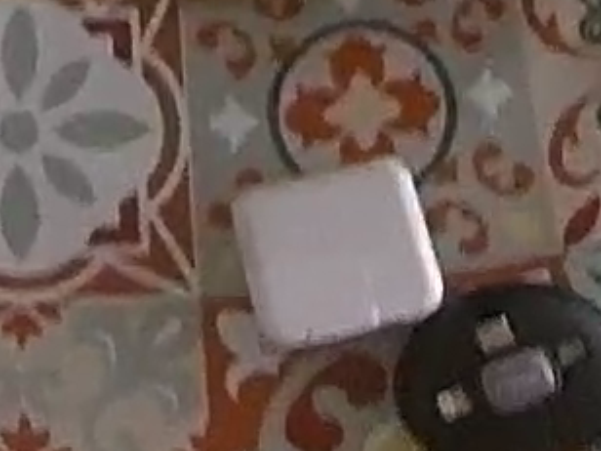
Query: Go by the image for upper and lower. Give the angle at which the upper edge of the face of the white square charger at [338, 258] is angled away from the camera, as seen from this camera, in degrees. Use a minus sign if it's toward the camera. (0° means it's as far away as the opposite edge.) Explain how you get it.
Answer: Normal (right, down, forward): (0.01, -0.10, -0.99)
Result: 4
